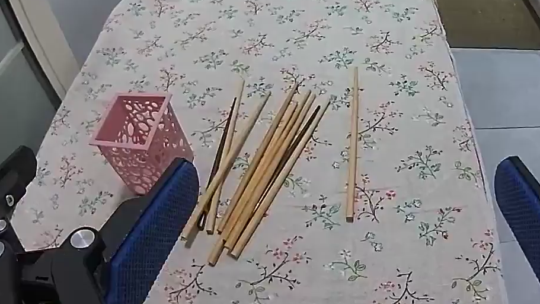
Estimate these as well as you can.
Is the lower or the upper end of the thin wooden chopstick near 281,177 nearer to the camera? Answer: The lower end.
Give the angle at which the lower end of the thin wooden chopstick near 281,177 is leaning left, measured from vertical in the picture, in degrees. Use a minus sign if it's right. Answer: 31
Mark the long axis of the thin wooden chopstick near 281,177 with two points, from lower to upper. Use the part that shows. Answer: 233,257 and 330,95
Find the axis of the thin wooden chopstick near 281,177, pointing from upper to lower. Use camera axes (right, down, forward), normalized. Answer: (-0.49, 0.74, -0.47)
